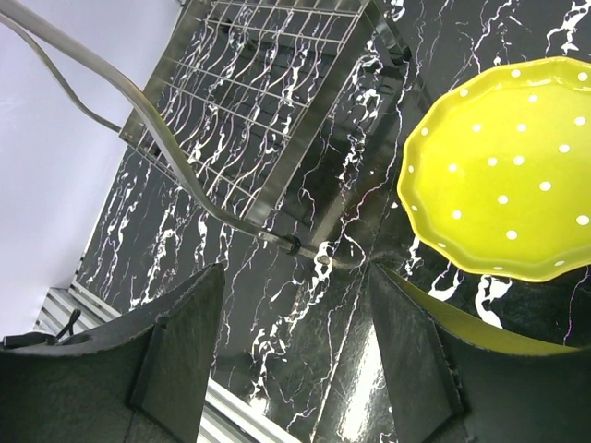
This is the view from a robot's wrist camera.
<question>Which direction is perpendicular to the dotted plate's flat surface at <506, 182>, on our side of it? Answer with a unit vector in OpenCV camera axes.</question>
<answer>(-0.56, -0.29, -0.78)</answer>
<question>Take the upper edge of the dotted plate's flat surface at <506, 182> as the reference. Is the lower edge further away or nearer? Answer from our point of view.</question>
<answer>Nearer.</answer>
